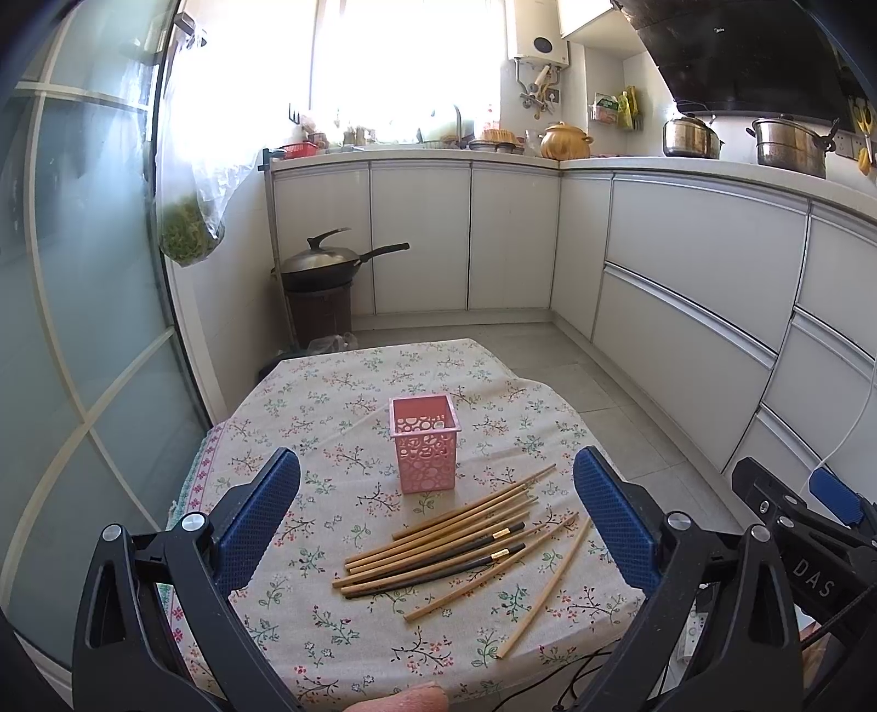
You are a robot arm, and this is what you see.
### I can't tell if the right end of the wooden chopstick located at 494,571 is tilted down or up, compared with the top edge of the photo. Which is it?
up

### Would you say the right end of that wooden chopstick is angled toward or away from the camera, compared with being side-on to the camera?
away

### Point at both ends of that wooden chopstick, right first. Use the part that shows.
576,512 and 405,620

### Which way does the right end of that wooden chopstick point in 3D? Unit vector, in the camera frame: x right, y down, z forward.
[0.85, -0.24, 0.48]

